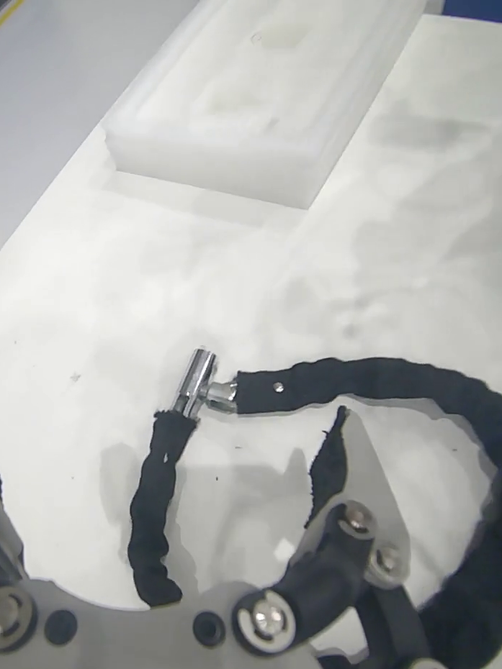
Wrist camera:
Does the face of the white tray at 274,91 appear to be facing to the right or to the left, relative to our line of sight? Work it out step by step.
Normal (right, down, forward): (-0.09, -0.45, -0.89)
Result: left
